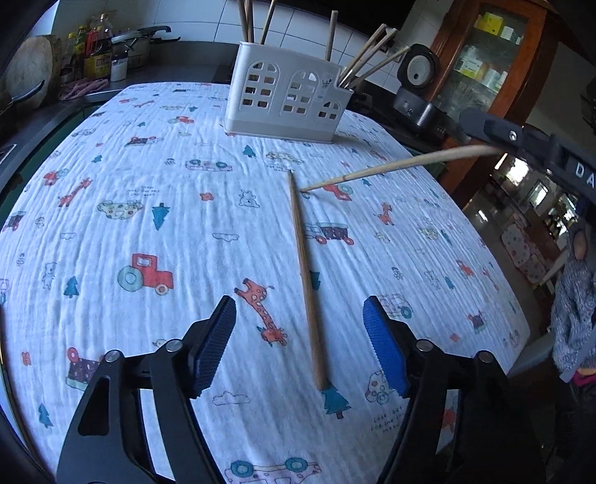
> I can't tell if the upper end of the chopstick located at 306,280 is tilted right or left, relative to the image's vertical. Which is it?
left
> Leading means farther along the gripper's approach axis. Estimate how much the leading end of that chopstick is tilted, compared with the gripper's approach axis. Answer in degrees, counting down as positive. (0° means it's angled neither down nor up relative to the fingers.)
-35
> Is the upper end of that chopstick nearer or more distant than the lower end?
more distant
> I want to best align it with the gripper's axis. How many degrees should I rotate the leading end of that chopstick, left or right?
turn it right by 8 deg
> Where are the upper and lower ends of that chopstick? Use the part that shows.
290,170 and 323,389
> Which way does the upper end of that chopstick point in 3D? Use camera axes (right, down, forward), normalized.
x=-0.11, y=-0.77, z=0.62
